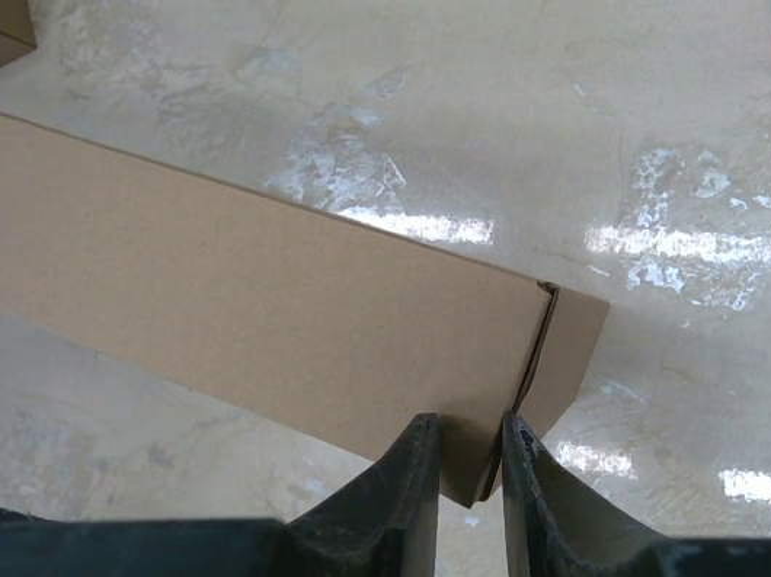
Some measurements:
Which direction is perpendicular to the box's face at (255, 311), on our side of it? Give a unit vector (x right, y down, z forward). (-0.40, -0.12, -0.91)
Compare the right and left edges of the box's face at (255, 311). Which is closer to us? the right edge
